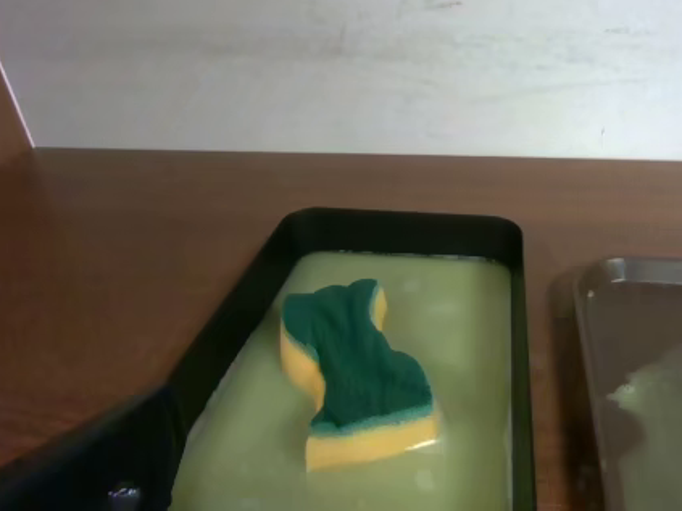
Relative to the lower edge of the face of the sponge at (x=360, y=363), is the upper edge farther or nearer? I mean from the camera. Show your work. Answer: Normal (right, down, forward): x=-0.11, y=-0.82, z=-0.56
Result: farther
